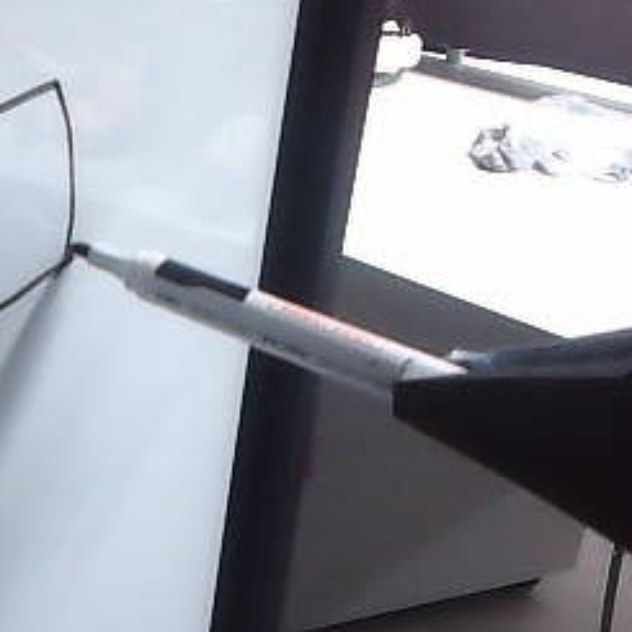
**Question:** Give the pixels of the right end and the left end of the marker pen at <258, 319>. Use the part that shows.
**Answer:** <451, 394> and <73, 246>

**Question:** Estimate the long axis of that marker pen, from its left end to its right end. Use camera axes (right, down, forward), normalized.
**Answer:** x=0.89, y=0.35, z=-0.29

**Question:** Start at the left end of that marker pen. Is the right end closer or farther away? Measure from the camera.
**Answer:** Closer

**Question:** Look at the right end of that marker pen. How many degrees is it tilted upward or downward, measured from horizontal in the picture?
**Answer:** 21° down

